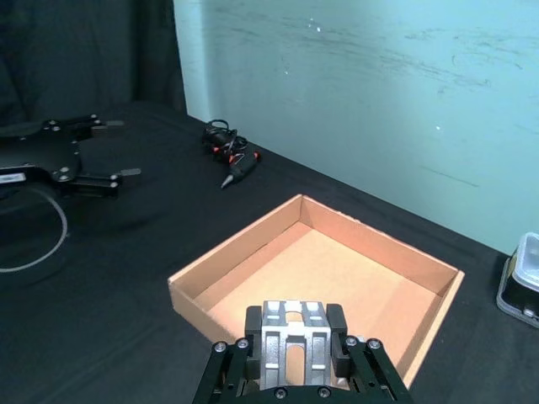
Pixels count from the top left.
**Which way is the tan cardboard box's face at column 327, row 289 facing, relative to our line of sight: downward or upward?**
Up

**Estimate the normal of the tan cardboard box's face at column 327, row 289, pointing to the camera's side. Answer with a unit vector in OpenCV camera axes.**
[0.06, -0.83, -0.56]

